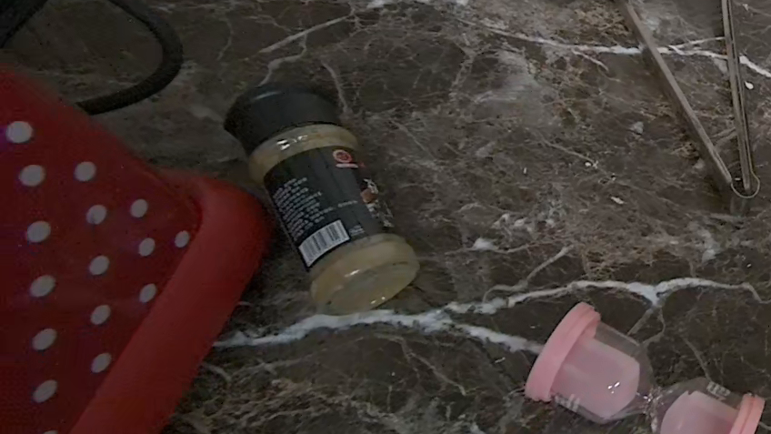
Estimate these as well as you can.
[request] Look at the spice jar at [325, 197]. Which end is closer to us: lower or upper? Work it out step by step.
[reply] Ends: upper [268, 83]; lower [378, 303]
Axis, lower to upper (right, down, forward): [-0.38, -0.80, 0.47]
Result: Lower
